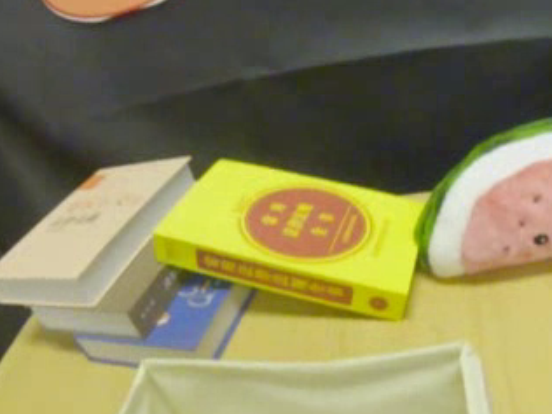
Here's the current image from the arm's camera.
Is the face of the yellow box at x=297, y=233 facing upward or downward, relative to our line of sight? up
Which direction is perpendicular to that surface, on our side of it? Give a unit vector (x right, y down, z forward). x=0.04, y=-0.79, z=-0.61
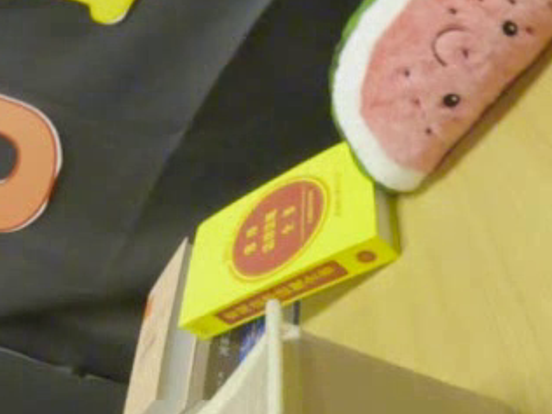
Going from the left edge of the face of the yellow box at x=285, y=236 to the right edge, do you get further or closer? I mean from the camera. closer
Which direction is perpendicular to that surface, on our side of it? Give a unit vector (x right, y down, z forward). x=-0.65, y=-0.55, z=-0.52
